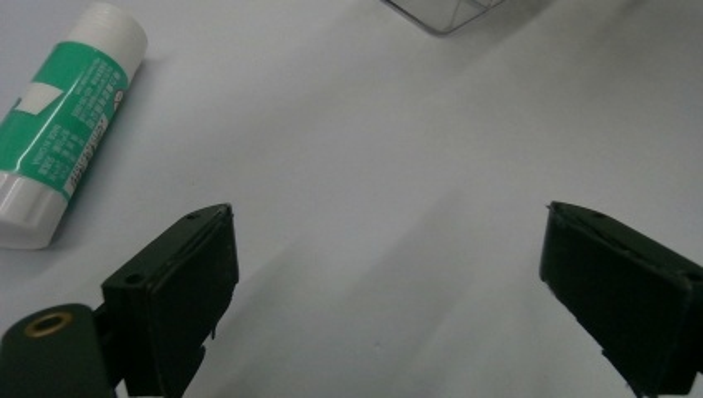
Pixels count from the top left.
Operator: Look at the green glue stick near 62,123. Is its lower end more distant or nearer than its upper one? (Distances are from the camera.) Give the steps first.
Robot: Ends: lower 0,247; upper 119,8
Axis, upper to lower (right, down, forward): [0.00, 0.88, -0.48]
Result: nearer
